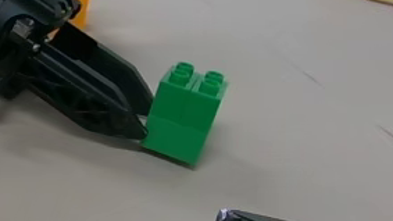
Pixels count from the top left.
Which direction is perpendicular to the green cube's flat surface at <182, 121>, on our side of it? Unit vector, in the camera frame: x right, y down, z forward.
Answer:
x=-0.06, y=0.41, z=-0.91
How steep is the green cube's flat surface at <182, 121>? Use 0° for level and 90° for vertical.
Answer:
84 deg
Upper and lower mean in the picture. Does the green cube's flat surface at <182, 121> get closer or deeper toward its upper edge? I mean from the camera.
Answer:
Closer
